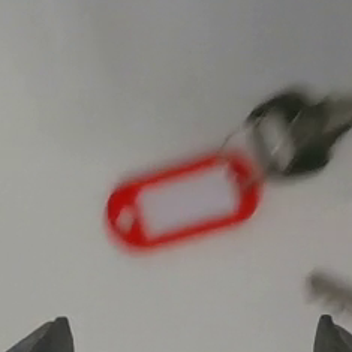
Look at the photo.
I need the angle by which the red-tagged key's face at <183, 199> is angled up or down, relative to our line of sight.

down by 7 degrees

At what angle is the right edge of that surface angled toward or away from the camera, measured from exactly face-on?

toward by 14 degrees

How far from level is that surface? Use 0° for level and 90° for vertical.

1 degree

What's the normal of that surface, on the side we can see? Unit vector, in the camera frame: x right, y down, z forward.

(-0.25, 0.08, -0.96)

